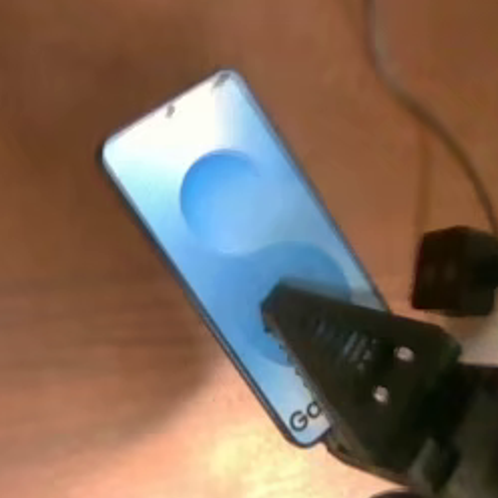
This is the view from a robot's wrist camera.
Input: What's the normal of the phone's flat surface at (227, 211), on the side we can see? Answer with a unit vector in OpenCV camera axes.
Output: (0.27, -0.10, -0.96)
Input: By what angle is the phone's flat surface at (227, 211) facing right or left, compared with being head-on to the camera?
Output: 14° right.
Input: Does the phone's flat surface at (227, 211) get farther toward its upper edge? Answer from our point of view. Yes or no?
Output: Yes.
